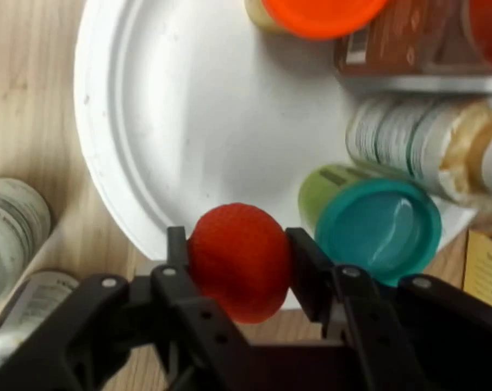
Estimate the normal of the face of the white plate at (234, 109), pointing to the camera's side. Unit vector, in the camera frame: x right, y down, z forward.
x=0.22, y=0.28, z=-0.93

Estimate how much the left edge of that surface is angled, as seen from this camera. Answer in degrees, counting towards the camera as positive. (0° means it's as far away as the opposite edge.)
11

